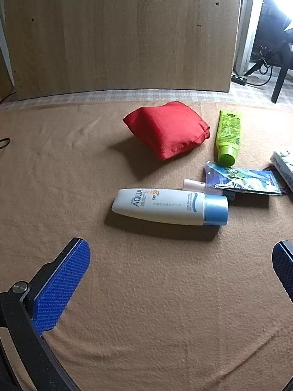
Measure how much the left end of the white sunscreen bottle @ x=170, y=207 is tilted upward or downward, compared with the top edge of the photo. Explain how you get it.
Ends: left x=112, y=199; right x=228, y=213
Result: up by 7°
